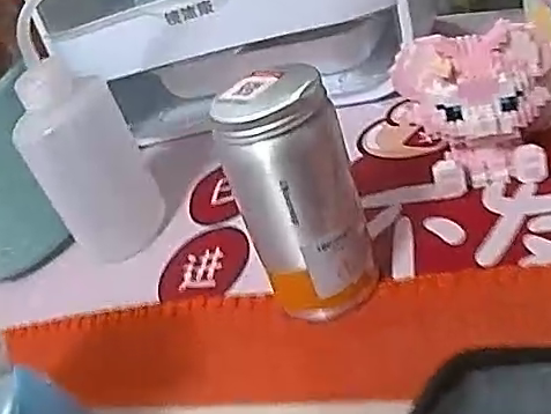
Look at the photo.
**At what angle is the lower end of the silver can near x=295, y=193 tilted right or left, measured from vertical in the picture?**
18 degrees right

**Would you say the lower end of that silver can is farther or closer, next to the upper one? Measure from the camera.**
farther

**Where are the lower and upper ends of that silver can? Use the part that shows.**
x=338, y=315 and x=256, y=71

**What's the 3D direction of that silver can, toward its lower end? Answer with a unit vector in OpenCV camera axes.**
(0.31, 0.82, 0.47)

